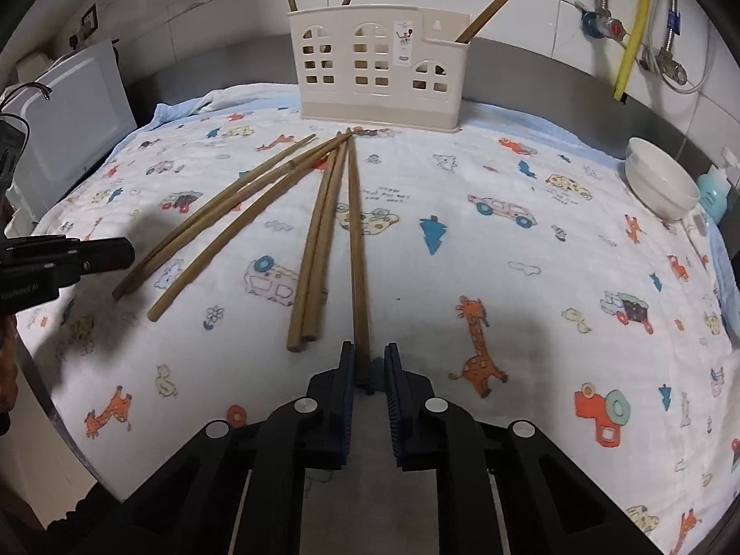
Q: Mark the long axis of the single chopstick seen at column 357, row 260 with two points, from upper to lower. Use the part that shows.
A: column 351, row 137 and column 364, row 383
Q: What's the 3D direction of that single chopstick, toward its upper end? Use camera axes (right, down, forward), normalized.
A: (-0.07, -0.80, 0.59)
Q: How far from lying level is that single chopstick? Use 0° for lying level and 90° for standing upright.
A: 1°
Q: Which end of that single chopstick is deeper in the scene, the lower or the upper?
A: upper
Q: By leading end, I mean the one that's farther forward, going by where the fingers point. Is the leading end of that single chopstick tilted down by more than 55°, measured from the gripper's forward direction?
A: nope
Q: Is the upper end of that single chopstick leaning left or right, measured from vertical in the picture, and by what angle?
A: 3° left
